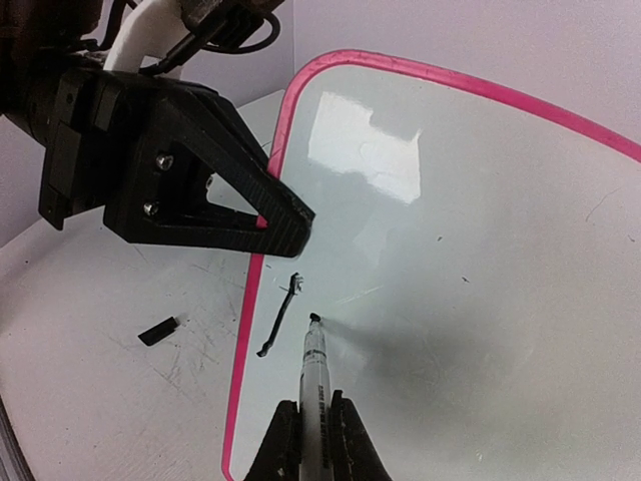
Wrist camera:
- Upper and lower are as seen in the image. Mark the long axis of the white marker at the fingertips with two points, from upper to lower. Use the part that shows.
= 314,316 and 315,480
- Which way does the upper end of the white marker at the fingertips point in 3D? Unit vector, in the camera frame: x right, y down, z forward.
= [-0.02, -0.29, 0.96]
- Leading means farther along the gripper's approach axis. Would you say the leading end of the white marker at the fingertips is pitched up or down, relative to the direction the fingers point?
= down
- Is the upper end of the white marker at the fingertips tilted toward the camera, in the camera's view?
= no
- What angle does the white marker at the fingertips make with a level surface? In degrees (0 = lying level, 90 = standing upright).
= 30 deg
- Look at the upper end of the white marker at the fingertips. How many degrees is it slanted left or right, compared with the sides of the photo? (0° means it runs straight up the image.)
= 0 deg
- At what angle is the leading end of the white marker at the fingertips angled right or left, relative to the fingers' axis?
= 0 deg
